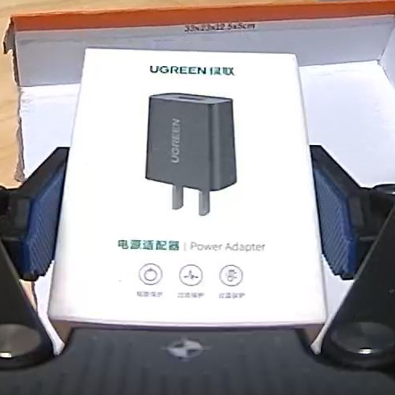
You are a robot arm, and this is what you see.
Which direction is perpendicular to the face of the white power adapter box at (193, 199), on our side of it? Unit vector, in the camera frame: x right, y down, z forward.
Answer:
x=0.02, y=-0.52, z=-0.86
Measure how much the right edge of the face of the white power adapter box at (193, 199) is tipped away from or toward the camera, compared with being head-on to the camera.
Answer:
1 degree away
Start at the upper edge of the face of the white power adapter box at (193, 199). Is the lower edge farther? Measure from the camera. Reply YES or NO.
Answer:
NO
